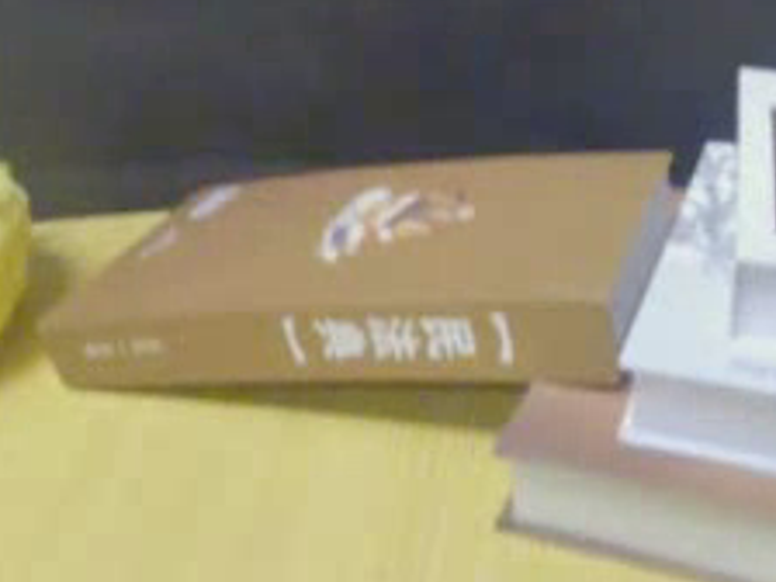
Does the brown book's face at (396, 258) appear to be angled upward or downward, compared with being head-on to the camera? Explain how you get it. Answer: Normal (right, down, forward): x=-0.25, y=-0.86, z=-0.44
Result: Up.
